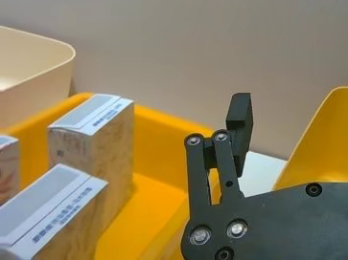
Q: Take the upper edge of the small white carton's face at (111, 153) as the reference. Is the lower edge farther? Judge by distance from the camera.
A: yep
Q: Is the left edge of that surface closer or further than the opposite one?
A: closer
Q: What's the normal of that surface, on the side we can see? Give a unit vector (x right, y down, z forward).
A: x=0.93, y=0.20, z=-0.32
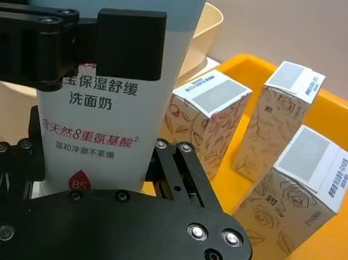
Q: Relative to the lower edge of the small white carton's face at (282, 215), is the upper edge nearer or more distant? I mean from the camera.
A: nearer
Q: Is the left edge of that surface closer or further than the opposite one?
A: further
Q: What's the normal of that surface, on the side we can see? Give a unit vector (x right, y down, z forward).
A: x=-0.56, y=0.40, z=-0.73
